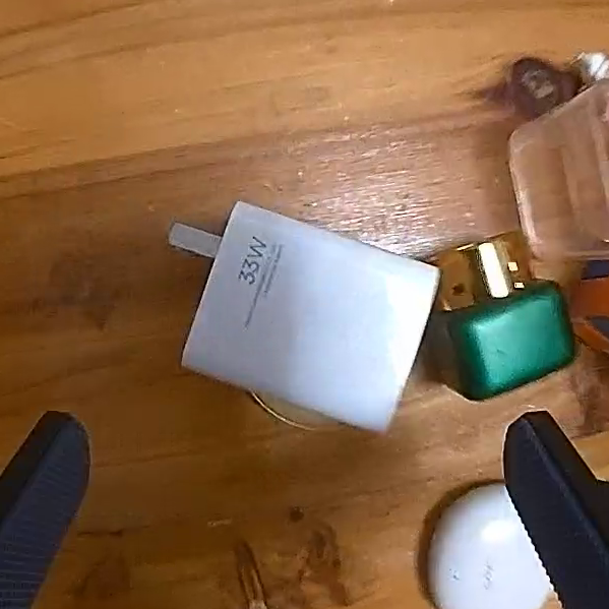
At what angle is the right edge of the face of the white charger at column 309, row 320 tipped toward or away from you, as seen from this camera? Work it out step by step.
Normal (right, down, forward): [0.03, 0.00, -1.00]
Result: 2 degrees away

